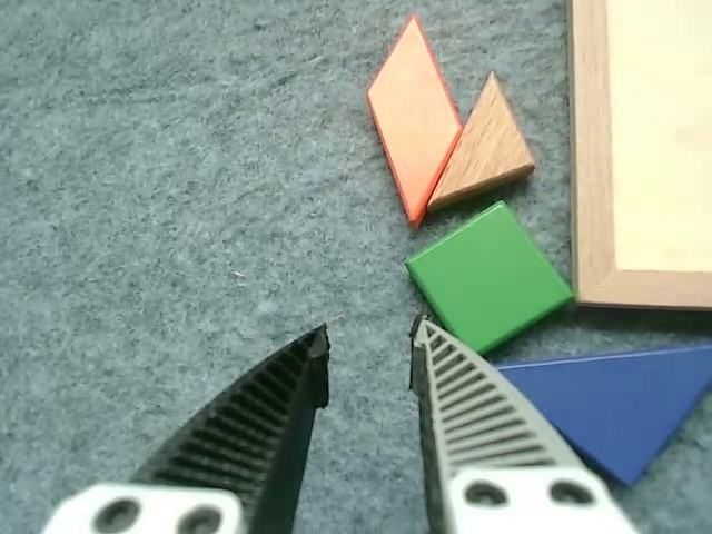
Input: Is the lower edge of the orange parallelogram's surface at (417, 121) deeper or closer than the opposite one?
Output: closer
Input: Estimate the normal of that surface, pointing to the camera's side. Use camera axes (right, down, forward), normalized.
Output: [-0.22, -0.22, -0.95]
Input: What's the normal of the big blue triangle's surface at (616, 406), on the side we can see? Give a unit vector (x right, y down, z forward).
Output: [-0.22, -0.23, -0.95]
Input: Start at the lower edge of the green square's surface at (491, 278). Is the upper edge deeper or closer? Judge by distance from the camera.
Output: deeper
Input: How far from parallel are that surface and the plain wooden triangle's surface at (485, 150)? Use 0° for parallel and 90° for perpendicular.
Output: 1°
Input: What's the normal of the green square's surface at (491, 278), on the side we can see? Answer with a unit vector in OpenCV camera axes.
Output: [-0.21, -0.22, -0.95]
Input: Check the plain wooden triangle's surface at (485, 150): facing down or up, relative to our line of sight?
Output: up
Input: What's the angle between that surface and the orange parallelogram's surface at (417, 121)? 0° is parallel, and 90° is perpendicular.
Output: 1°
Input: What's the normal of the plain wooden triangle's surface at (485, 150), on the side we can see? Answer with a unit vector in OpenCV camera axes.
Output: [-0.21, -0.22, -0.95]
